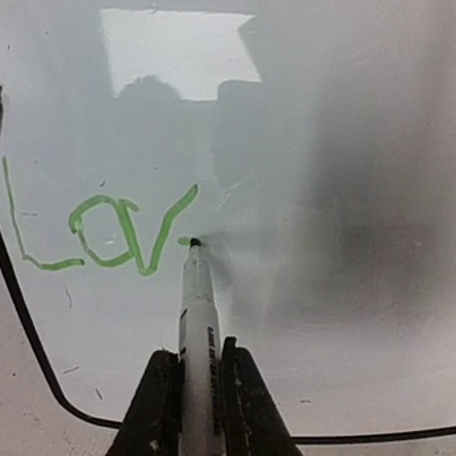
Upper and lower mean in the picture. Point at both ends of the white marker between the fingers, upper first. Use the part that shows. column 197, row 239 and column 202, row 455
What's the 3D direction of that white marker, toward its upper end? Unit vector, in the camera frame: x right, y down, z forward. [-0.07, -0.38, 0.92]
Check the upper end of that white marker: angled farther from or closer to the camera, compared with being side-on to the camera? Farther
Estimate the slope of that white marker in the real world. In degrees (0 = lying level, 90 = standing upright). 40 degrees
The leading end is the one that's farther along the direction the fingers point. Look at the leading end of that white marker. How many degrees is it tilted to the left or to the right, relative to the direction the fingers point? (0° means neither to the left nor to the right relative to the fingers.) Left by 1 degree
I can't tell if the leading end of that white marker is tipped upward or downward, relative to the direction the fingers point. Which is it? Down
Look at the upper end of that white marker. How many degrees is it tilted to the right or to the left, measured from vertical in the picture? Left by 1 degree
